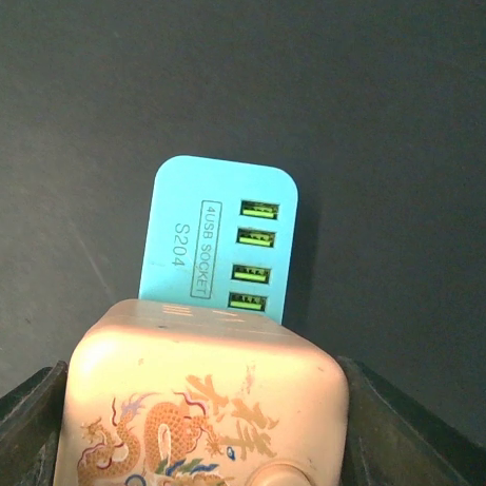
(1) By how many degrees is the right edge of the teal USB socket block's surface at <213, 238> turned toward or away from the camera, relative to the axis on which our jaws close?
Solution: away from the camera by 3°
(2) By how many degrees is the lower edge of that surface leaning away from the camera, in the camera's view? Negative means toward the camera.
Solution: -3
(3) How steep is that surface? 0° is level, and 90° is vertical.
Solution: 3°
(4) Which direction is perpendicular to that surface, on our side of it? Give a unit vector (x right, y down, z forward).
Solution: (0.15, -0.04, -0.99)
